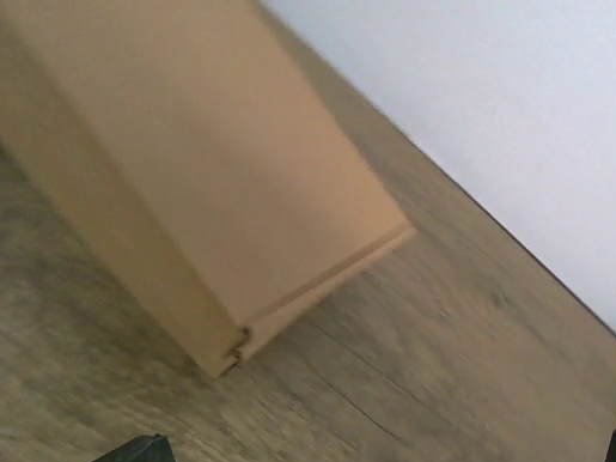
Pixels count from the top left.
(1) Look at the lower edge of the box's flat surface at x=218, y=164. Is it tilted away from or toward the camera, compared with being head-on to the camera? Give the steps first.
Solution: Normal (right, down, forward): (0.47, -0.49, -0.73)
Result: toward
